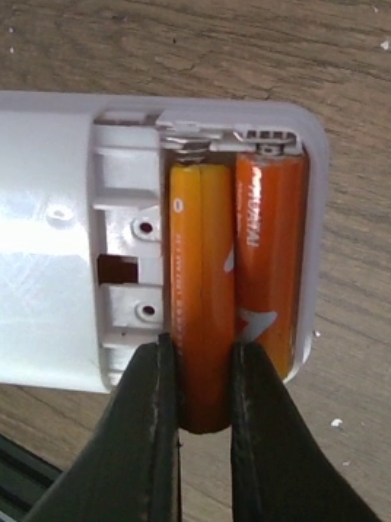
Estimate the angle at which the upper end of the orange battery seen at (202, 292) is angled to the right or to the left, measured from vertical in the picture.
2 deg left.

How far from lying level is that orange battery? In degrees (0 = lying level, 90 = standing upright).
3 deg.

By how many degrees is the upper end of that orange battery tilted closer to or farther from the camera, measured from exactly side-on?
18 deg closer.

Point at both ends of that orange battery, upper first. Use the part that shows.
(198, 164) and (206, 431)

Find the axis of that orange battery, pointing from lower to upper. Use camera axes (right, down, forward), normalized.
(-0.03, -0.97, -0.24)

